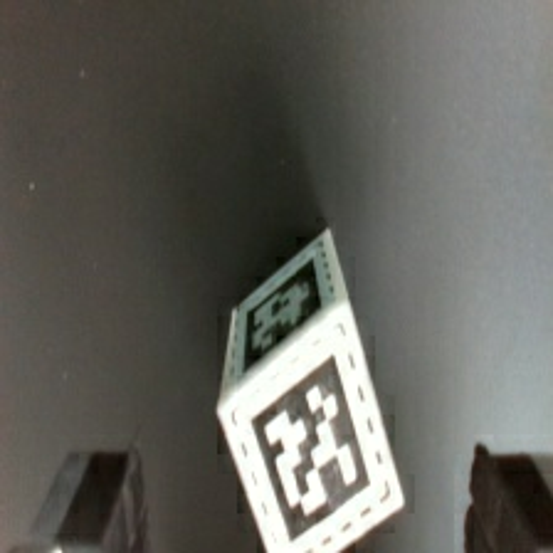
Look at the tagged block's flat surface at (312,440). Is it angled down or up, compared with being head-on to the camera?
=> down
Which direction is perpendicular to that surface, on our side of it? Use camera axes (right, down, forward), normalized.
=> [-0.01, 0.28, -0.96]
